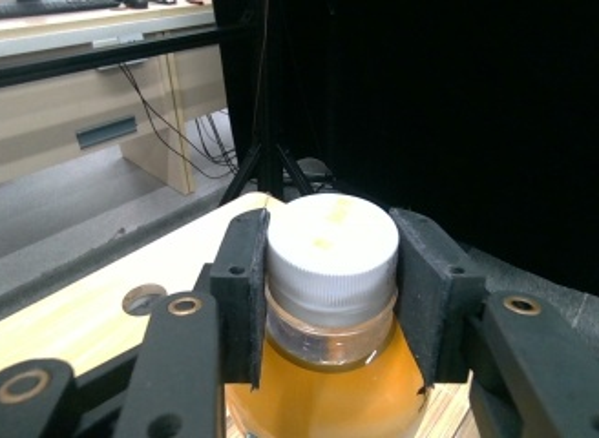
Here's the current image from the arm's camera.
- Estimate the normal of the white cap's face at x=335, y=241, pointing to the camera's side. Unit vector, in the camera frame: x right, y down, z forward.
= (0.01, -0.82, -0.58)
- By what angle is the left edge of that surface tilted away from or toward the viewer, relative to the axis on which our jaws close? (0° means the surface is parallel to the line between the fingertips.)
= 0°
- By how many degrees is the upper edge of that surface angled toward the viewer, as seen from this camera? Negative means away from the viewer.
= -52
